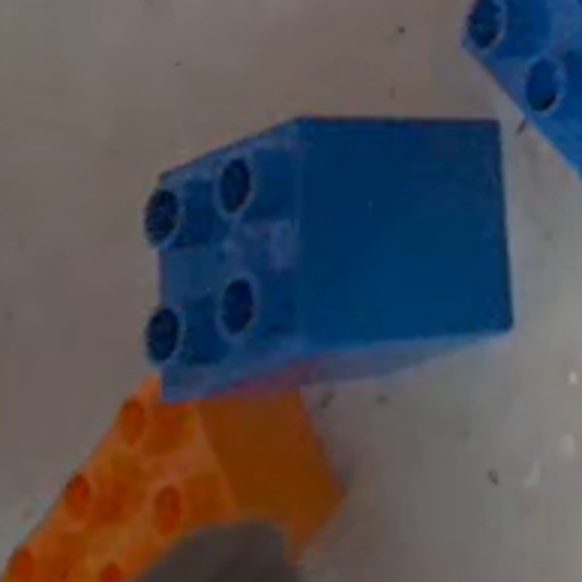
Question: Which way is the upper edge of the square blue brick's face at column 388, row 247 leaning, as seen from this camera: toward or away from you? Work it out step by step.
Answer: Normal (right, down, forward): x=0.57, y=-0.17, z=-0.81
Result: Away

